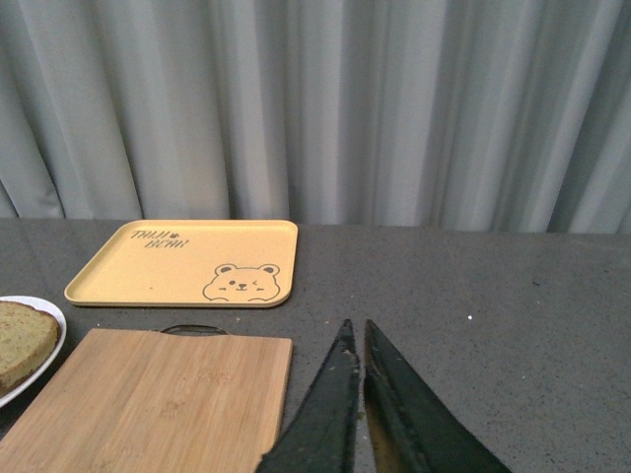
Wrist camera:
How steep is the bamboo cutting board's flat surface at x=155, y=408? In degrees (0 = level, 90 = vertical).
3 deg
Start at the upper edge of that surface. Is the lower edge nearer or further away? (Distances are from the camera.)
nearer
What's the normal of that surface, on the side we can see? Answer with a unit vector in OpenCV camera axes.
[-0.05, -0.86, -0.51]
